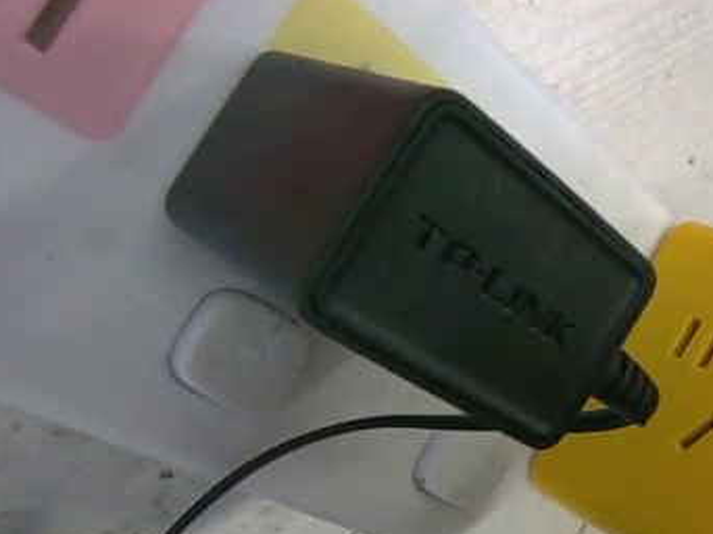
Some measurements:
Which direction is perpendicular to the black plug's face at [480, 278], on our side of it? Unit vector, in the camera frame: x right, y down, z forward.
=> x=0.29, y=0.17, z=-0.94
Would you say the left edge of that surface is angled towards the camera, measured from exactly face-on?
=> yes
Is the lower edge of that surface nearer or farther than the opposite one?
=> farther
